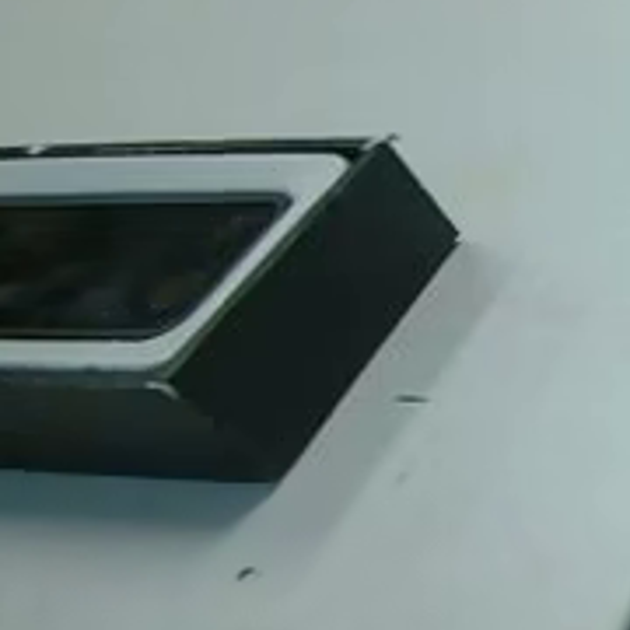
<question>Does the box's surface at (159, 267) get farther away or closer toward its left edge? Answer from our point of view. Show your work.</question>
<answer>Normal (right, down, forward): [-0.55, -0.65, -0.52]
Result: farther away</answer>
